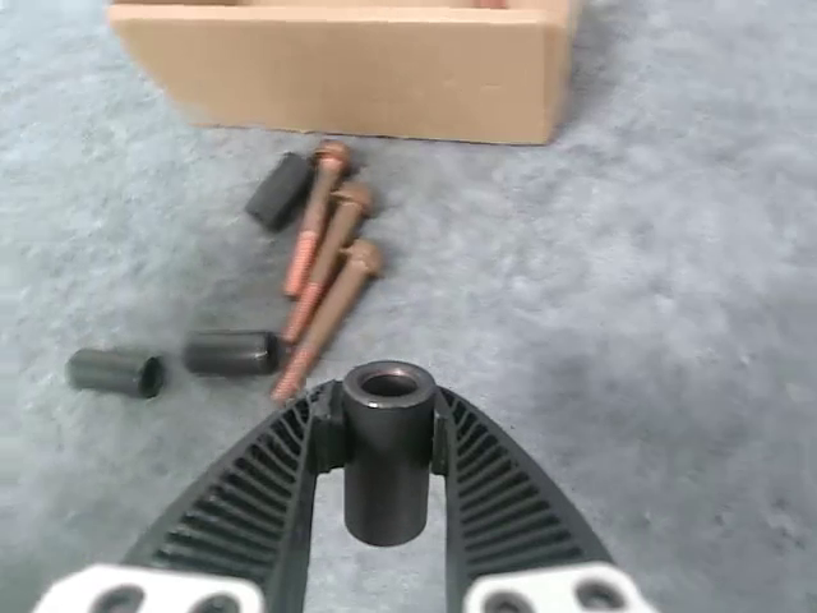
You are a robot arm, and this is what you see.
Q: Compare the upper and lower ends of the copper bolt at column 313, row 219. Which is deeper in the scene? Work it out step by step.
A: Ends: upper column 337, row 140; lower column 291, row 296
Axis, lower to upper (right, down, forward): (0.22, -0.94, 0.26)
Result: The upper end
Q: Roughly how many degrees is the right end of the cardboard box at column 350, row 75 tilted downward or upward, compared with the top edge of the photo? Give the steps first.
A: Ends: right column 566, row 84; left column 114, row 64
Result: Downward by 3°
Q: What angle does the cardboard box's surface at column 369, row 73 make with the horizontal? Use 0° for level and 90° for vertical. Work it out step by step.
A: Normal (right, down, forward): (-0.22, 0.92, -0.33)
Up: (-0.19, -0.38, -0.91)
Result: 89°
